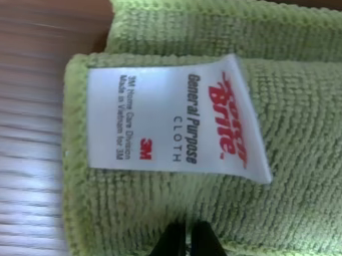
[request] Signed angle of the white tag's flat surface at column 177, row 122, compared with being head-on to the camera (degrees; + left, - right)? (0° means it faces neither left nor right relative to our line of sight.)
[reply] -3
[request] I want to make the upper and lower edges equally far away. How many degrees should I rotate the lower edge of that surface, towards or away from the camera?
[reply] turn it towards the camera by 4°
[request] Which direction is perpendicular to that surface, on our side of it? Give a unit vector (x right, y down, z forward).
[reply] [0.04, 0.09, -0.99]
